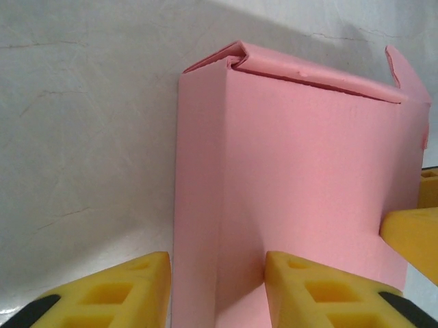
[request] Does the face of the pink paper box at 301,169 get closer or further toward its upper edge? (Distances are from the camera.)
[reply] closer
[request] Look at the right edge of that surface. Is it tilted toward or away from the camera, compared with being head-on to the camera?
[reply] away
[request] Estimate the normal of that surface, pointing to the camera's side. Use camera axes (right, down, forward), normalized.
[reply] (0.54, 0.11, -0.83)
